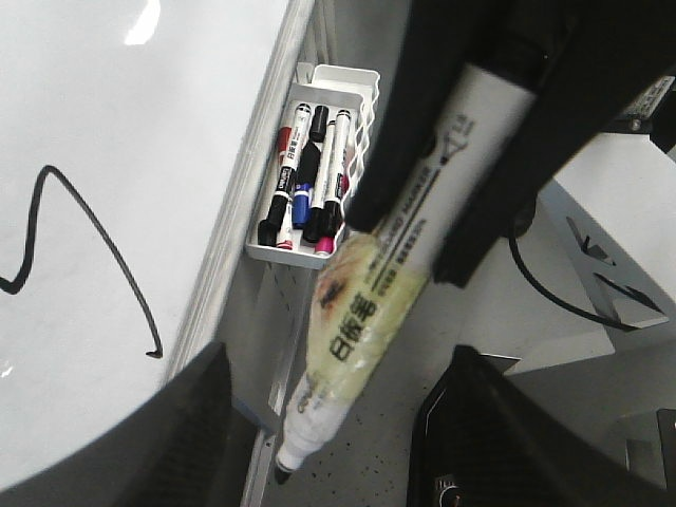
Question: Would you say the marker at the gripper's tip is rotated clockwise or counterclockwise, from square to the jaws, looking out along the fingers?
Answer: clockwise

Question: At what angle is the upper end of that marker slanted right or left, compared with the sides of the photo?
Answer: 30 degrees right

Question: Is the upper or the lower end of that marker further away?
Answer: lower

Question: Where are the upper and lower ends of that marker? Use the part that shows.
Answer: <501, 76> and <272, 474>

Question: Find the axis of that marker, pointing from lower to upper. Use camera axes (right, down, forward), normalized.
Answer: [0.40, -0.79, -0.47]

